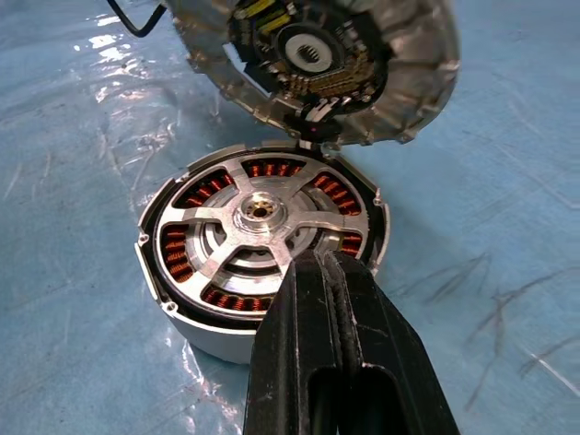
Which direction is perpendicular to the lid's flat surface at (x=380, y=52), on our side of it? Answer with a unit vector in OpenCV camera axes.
x=-0.55, y=0.72, z=-0.42

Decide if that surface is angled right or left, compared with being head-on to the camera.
left

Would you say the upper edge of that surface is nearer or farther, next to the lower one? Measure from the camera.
nearer

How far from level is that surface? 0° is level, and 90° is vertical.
83°

